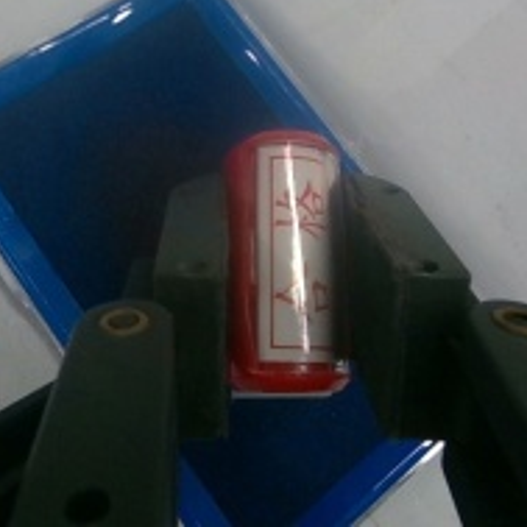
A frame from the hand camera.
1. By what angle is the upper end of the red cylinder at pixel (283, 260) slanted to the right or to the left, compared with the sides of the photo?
to the left by 1°
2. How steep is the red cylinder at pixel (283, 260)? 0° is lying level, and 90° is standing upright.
2°
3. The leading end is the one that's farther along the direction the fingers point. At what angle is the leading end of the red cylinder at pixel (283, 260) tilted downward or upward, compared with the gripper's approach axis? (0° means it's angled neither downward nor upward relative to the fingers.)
upward by 55°
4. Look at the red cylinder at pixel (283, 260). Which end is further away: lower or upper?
the upper end
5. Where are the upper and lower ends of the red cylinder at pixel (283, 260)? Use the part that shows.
(282, 132) and (284, 394)
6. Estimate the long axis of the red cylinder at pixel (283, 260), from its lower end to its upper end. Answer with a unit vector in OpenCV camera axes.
(0.00, -0.98, 0.20)
